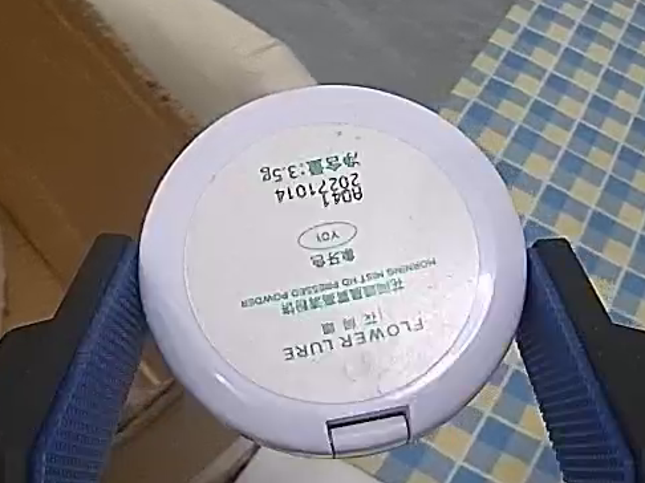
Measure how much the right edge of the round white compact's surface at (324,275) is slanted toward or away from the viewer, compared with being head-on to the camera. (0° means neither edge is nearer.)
1 degree toward

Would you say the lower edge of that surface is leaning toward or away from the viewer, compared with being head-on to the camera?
Toward

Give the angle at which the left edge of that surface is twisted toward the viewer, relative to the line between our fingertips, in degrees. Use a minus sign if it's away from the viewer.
-2

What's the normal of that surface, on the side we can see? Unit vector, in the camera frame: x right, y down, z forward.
[-0.02, -0.29, -0.96]

